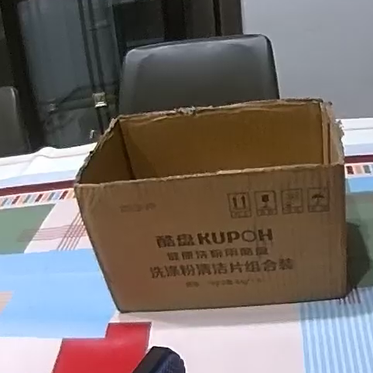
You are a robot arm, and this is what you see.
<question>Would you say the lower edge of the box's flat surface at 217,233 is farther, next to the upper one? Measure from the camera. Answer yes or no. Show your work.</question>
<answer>Normal (right, down, forward): [-0.16, 0.53, -0.83]
Result: yes</answer>
